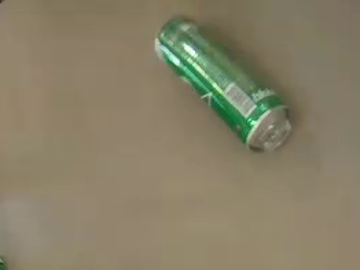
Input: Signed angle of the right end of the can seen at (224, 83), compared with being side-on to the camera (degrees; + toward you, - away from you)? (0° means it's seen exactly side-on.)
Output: 29
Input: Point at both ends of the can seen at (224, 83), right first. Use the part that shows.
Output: (281, 144) and (162, 28)
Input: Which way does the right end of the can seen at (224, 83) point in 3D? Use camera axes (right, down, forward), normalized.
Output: [0.59, 0.66, -0.47]
